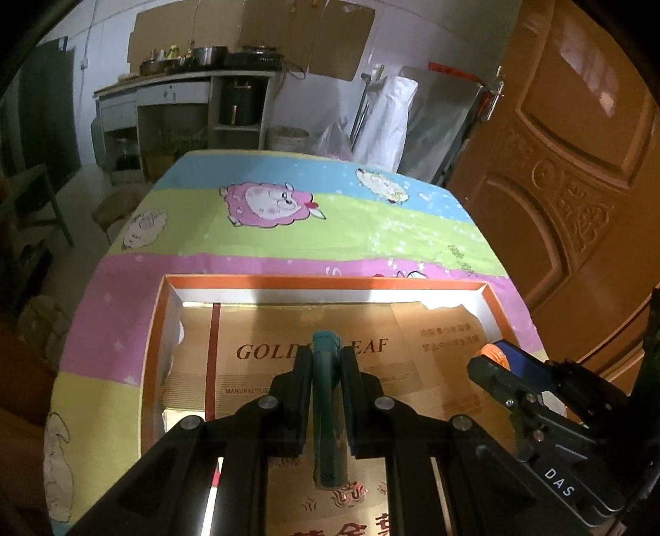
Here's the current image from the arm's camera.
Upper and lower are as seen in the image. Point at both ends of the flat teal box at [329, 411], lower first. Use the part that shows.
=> [332, 490] and [325, 330]
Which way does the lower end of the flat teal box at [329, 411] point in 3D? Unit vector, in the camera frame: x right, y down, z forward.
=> (0.05, 0.82, -0.57)
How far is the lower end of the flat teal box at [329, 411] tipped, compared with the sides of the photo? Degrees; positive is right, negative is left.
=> 3
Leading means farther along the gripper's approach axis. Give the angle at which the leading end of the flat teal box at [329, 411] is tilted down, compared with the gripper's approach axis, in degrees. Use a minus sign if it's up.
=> -44
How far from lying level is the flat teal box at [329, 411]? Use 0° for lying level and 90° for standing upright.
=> 9 degrees
